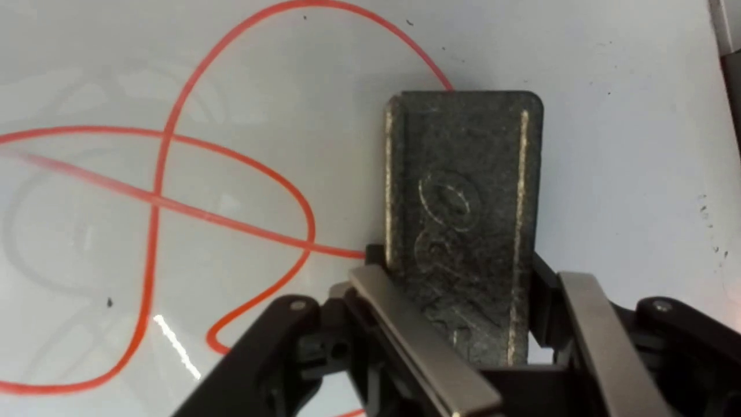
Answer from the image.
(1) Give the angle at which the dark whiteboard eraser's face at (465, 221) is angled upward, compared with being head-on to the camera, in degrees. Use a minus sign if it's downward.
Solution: -7
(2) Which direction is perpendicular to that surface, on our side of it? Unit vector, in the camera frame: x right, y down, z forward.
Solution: [0.00, 0.08, -1.00]
